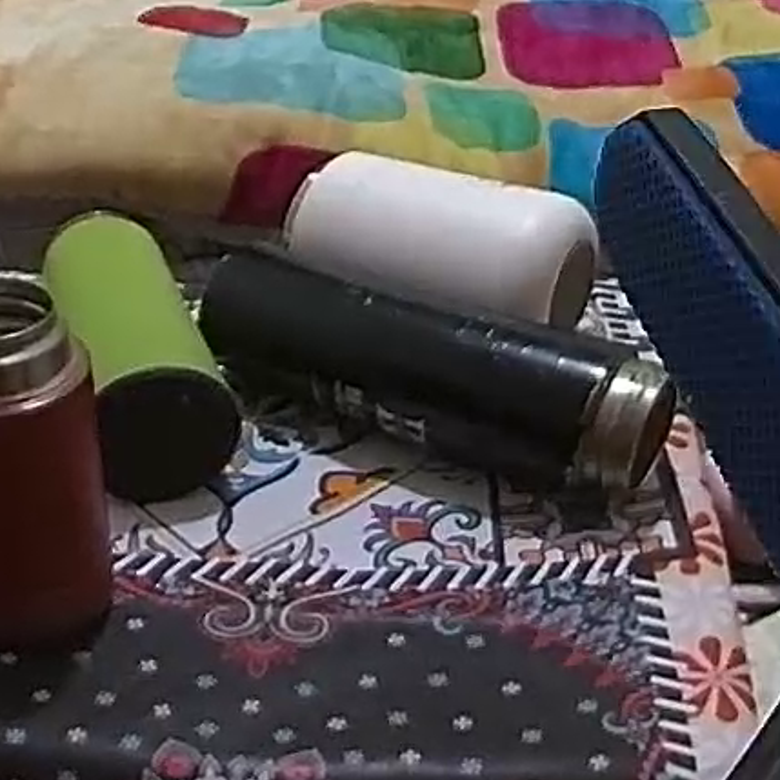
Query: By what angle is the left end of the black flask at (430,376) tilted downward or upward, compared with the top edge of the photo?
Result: Up by 20°
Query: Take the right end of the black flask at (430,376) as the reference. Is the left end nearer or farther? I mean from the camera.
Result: Farther
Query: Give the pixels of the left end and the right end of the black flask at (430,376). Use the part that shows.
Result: (201,286) and (662,451)
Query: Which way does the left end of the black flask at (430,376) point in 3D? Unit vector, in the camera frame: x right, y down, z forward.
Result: (-0.84, -0.36, 0.40)
